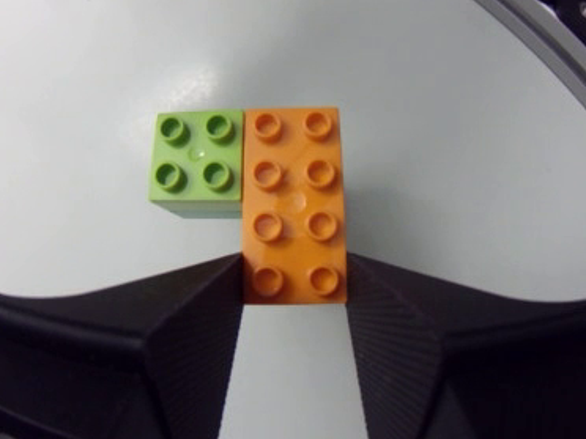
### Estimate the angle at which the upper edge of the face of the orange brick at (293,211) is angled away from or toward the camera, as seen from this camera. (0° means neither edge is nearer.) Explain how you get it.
Normal (right, down, forward): [-0.04, -0.14, -0.99]
Result: away from the camera by 9 degrees

